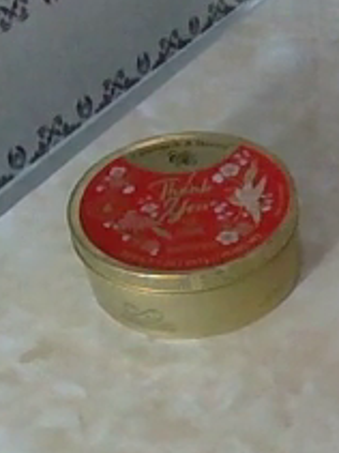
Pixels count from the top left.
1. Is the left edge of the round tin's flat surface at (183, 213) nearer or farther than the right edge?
Farther.
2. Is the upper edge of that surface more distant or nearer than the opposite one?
More distant.
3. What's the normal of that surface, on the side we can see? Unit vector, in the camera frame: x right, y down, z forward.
(-0.15, -0.74, -0.66)
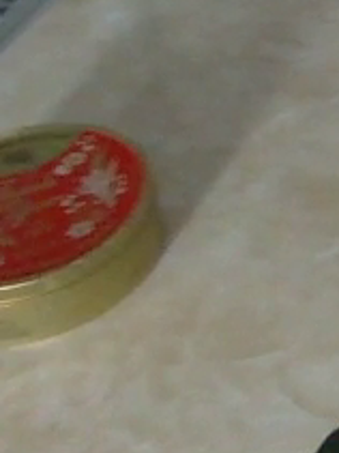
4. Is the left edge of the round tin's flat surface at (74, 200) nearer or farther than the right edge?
Farther.
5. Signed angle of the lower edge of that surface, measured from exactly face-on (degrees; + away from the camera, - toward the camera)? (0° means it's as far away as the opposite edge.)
-44
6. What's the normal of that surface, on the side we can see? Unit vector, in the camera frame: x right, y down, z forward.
(-0.18, -0.65, -0.74)
